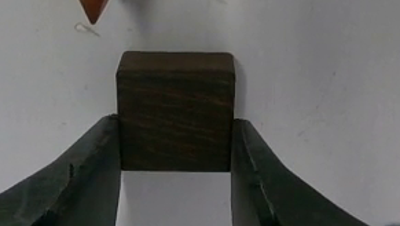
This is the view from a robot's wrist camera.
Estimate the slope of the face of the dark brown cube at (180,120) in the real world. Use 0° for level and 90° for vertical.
2°
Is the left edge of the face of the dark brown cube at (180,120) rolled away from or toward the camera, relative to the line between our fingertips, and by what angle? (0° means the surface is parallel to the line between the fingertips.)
toward the camera by 1°
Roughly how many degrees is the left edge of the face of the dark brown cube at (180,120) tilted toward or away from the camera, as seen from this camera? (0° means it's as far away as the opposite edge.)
away from the camera by 2°
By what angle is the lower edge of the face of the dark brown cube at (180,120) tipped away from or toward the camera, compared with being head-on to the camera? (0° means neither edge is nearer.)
away from the camera by 27°
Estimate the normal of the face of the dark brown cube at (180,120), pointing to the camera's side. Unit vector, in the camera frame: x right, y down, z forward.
[0.01, 0.44, -0.90]
